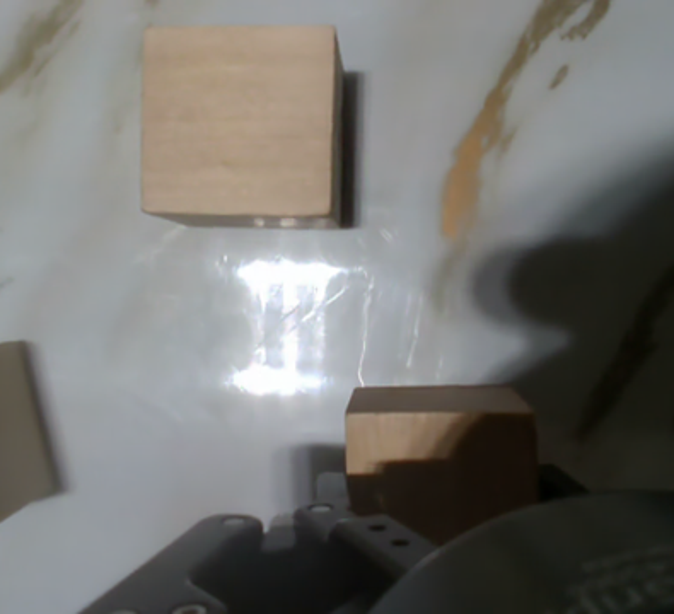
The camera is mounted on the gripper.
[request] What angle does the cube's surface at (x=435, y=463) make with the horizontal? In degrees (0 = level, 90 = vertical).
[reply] 10°
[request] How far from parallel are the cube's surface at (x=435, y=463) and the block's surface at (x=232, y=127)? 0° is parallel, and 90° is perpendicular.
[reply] 10°
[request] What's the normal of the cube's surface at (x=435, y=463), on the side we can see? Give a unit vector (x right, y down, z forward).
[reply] x=-0.09, y=-0.14, z=-0.99
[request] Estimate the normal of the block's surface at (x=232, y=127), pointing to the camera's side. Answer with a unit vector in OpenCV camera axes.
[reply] x=-0.06, y=0.03, z=-1.00
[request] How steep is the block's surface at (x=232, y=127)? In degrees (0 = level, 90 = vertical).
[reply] 0°
